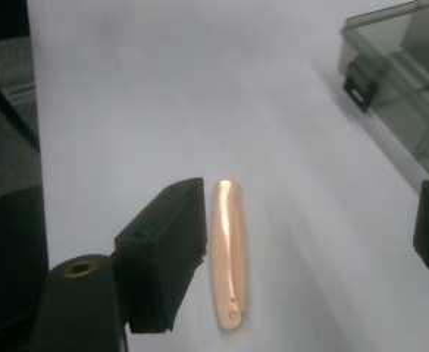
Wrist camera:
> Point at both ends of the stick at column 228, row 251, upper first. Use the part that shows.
column 226, row 179 and column 230, row 331
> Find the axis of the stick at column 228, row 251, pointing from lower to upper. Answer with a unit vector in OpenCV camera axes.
x=-0.01, y=-0.86, z=0.50
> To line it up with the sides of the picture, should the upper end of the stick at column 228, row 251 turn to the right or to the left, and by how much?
turn it right by 2°
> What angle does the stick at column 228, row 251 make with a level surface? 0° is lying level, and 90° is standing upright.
2°
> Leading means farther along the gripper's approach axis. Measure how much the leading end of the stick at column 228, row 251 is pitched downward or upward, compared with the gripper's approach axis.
up by 42°
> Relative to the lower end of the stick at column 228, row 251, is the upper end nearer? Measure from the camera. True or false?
false
